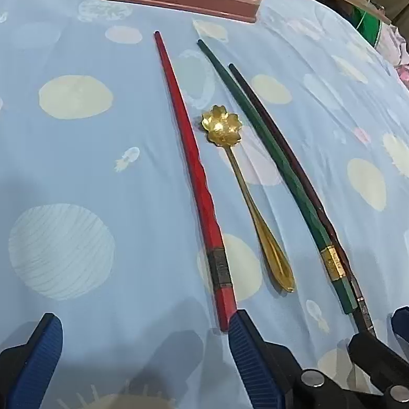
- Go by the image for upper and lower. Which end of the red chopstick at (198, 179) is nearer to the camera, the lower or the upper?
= Lower.
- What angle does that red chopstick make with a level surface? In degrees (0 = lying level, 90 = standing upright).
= 1°.
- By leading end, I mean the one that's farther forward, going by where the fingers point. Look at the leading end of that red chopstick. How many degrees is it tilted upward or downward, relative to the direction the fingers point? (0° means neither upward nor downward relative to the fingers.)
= 48° up.
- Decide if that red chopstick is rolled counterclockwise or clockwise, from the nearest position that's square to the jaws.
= CCW.
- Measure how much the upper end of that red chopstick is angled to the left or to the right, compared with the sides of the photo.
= 14° left.
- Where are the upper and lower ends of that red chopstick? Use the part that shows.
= (156, 31) and (230, 330)
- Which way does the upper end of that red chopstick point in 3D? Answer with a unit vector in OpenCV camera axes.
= x=-0.20, y=-0.85, z=0.48
